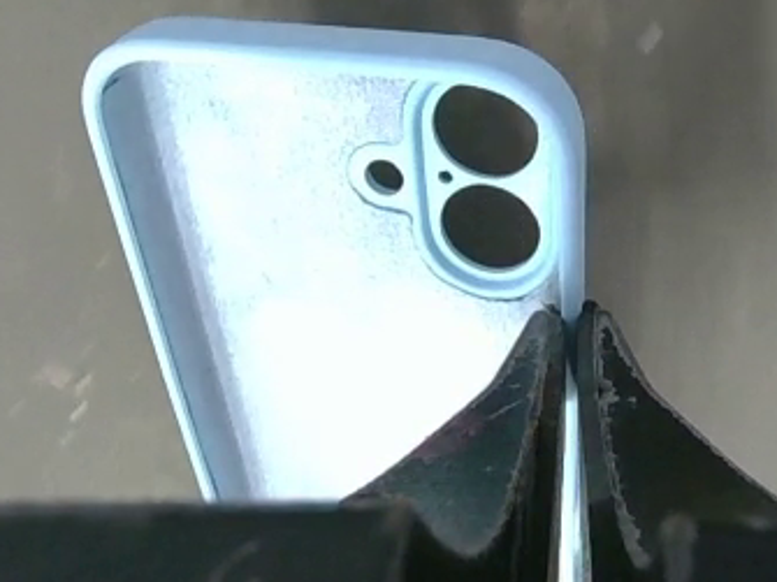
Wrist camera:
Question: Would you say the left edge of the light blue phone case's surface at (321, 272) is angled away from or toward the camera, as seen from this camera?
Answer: Away from the camera

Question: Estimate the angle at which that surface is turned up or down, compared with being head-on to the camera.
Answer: Down by 40 deg

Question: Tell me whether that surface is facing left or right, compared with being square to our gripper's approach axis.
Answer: Left

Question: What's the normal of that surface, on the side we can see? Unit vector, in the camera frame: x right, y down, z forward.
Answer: x=-0.33, y=0.61, z=-0.73

